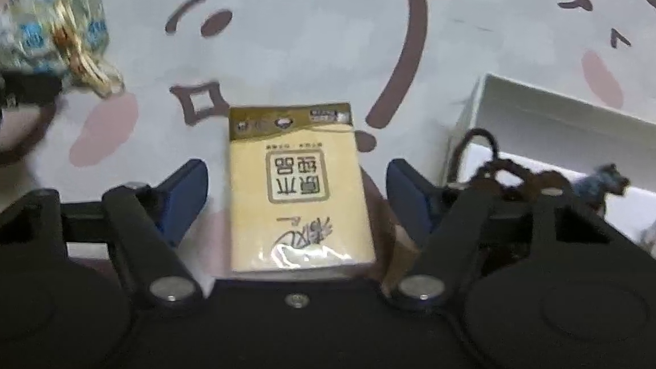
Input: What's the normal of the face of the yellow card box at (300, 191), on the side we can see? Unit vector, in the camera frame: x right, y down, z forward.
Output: (0.07, -0.40, -0.91)
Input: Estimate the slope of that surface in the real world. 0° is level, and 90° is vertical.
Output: 3 deg
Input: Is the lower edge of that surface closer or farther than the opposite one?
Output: closer
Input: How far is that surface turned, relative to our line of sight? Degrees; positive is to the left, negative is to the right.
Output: -1
